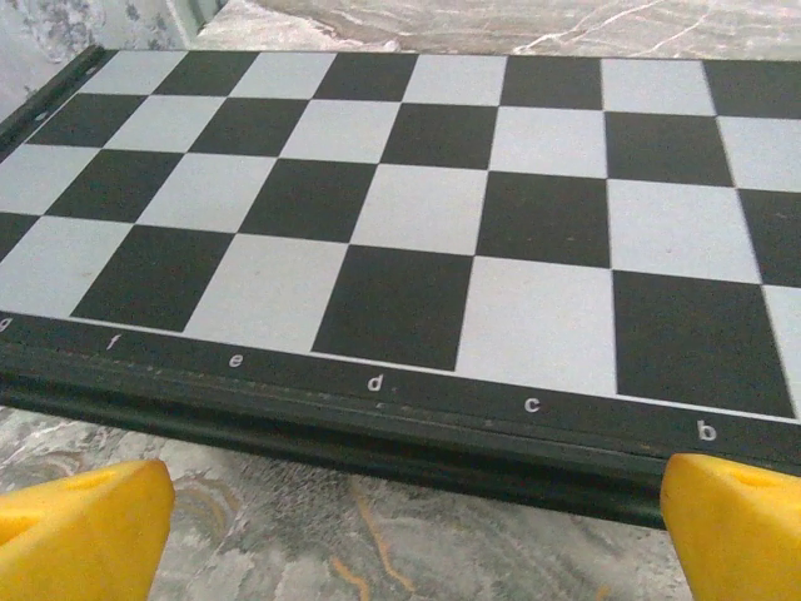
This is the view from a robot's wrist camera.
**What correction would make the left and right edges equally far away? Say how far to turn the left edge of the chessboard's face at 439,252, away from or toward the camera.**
Turn it toward the camera by 3°

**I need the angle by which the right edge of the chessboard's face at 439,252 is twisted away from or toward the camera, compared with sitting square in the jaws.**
Toward the camera by 4°

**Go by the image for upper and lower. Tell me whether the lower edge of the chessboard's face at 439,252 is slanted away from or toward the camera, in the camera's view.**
Toward the camera

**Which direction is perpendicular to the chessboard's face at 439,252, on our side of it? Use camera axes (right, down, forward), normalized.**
[-0.10, -0.59, -0.80]

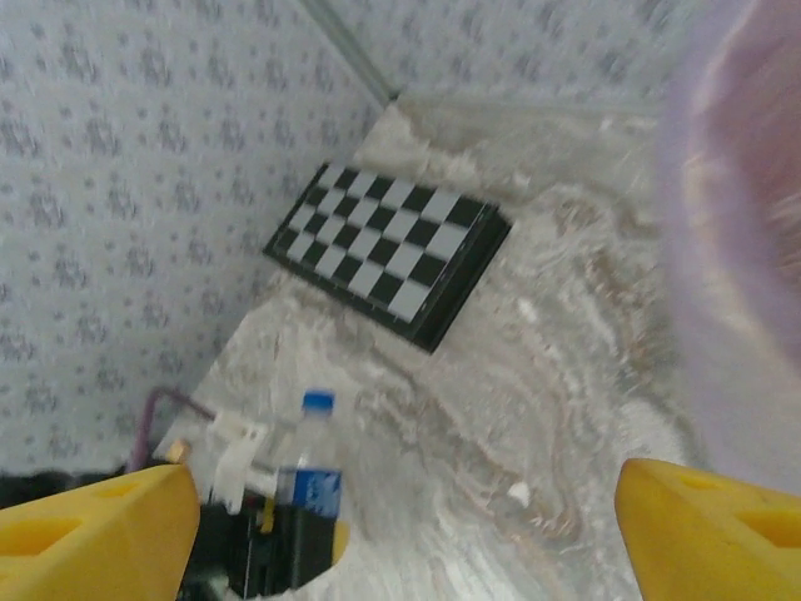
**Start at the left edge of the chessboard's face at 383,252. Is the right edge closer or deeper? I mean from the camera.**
Closer

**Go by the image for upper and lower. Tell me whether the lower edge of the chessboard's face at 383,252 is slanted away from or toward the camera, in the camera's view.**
Toward the camera

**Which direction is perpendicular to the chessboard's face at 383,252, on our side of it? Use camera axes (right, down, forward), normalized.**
[-0.54, -0.44, -0.72]

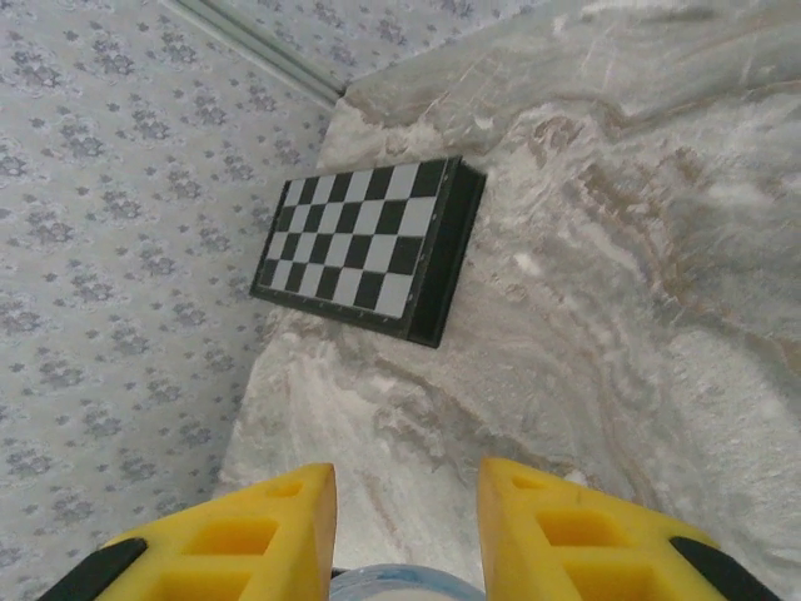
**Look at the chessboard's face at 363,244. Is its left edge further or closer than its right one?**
Further

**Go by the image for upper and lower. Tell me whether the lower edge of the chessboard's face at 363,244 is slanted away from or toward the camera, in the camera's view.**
Toward the camera

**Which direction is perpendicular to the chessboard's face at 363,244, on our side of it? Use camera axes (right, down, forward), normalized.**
[-0.72, -0.27, -0.64]

